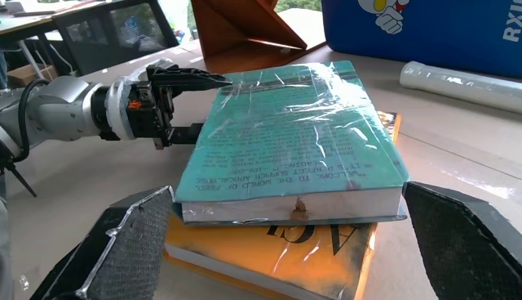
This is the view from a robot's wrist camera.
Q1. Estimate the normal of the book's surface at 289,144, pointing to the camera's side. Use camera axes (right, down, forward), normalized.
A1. x=-0.16, y=-0.81, z=-0.57

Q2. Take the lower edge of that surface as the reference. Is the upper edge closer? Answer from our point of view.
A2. No

